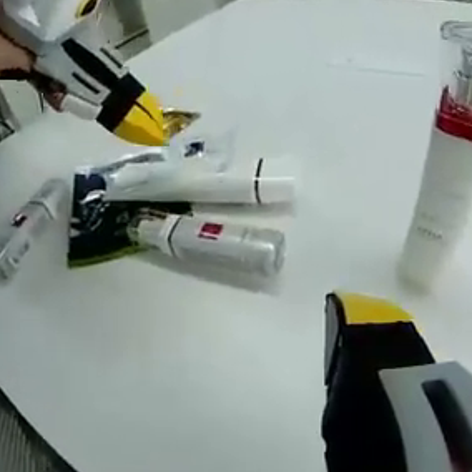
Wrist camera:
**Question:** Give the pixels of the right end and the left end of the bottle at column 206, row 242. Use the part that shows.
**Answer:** column 283, row 257 and column 130, row 223

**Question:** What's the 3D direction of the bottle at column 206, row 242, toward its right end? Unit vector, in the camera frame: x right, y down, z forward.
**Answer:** (0.92, 0.19, -0.33)

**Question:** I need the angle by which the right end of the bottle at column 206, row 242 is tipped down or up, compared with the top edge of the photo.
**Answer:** 12° down.

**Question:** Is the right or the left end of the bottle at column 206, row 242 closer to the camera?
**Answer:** The right end.

